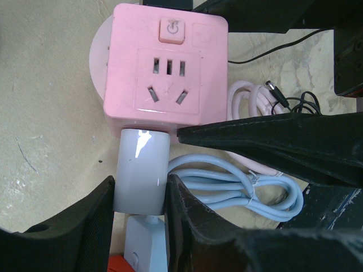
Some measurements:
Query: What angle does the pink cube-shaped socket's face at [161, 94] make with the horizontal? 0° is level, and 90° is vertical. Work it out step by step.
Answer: Normal (right, down, forward): [0.23, -0.13, -0.97]
Up: [0.38, 0.10, -0.92]
Result: 16 degrees.
